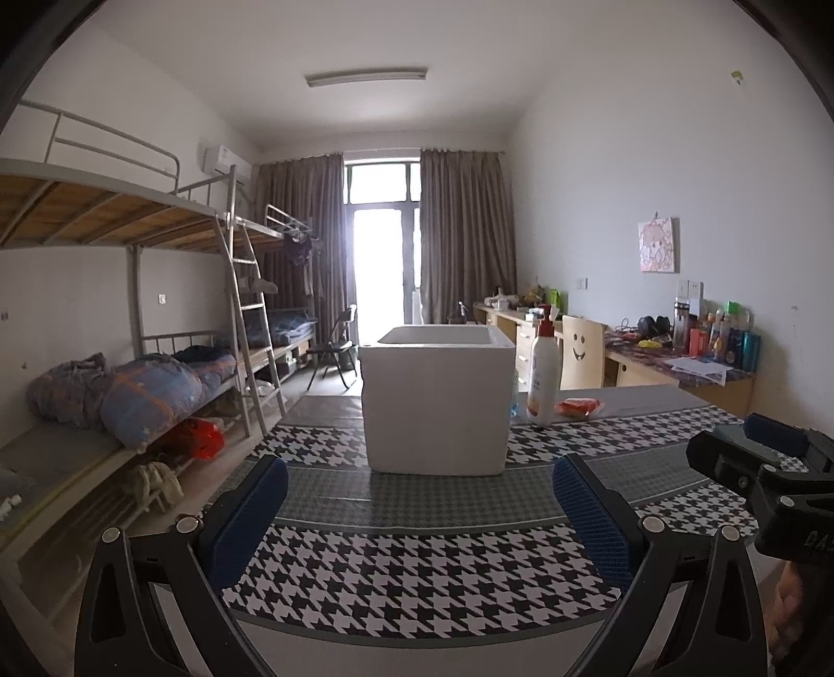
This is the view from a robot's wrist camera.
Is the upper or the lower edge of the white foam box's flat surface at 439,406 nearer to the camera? the upper edge
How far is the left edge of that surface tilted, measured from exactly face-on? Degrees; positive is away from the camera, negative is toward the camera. 2
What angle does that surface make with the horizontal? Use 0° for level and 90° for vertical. 90°
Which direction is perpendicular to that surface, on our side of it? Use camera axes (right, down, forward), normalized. [-0.10, 0.18, -0.98]
